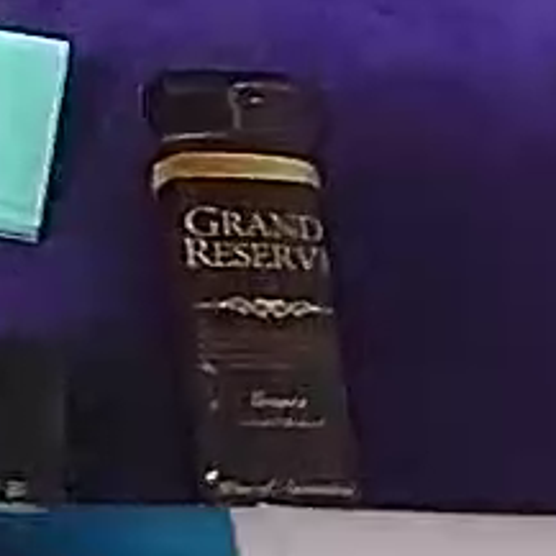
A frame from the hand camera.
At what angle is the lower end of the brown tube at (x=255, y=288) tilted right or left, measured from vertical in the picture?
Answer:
7° right.
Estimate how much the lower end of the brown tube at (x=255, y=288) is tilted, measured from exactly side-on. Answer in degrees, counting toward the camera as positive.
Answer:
32
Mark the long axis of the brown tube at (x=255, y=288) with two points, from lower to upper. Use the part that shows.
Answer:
(x=280, y=513) and (x=227, y=63)
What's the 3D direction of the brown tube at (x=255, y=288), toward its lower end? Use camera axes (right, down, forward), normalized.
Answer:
x=0.11, y=0.85, z=-0.52
